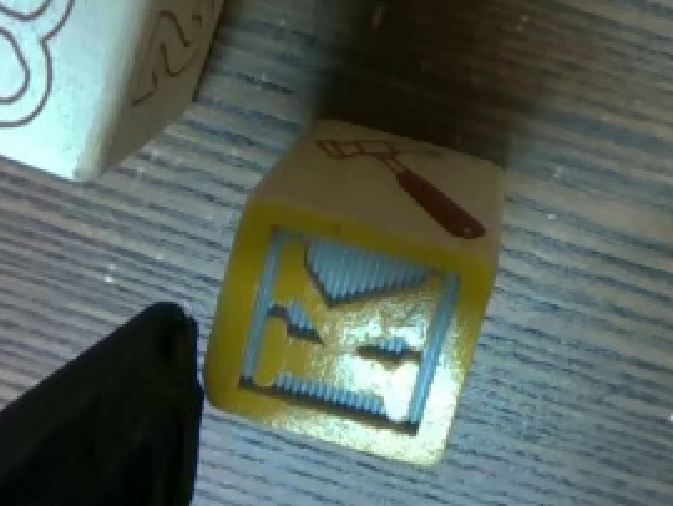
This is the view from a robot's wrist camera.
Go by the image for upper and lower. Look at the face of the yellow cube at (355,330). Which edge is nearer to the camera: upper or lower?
upper
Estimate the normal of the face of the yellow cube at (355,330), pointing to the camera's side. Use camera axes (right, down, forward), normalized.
(-0.20, 0.41, -0.89)
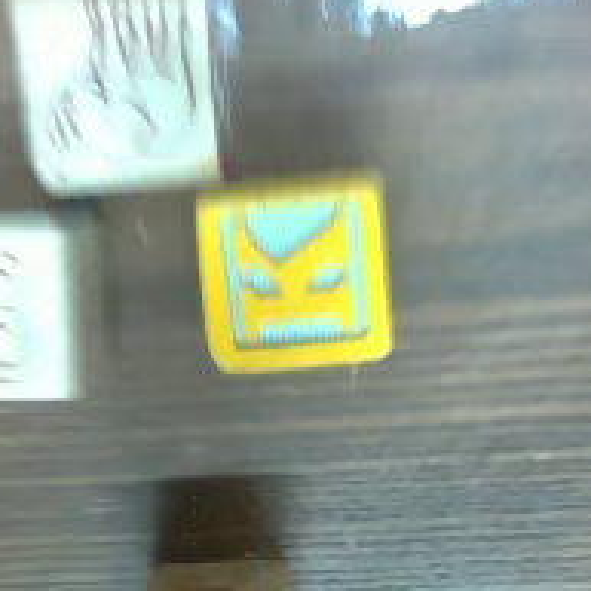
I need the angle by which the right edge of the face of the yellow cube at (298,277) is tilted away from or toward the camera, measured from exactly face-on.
0°
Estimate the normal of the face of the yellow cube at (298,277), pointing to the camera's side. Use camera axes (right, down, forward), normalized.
(-0.01, 0.16, -0.99)
